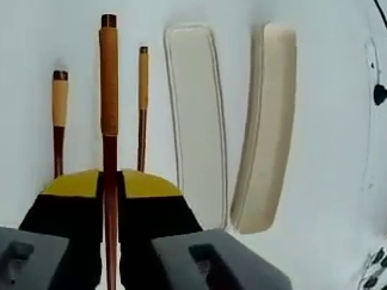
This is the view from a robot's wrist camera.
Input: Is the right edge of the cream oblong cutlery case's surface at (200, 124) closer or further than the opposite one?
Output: further
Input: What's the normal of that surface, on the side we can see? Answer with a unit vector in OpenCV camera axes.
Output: (0.32, 0.16, -0.94)
